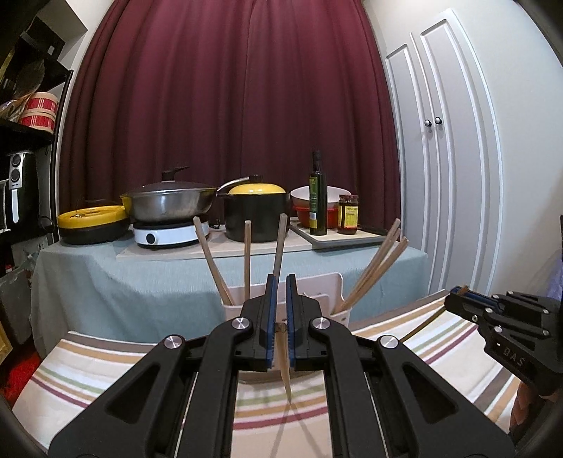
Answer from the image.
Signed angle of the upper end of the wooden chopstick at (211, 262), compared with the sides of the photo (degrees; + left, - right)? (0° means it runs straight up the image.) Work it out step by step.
Ends: upper (194, 216); lower (230, 306)
Result: 22
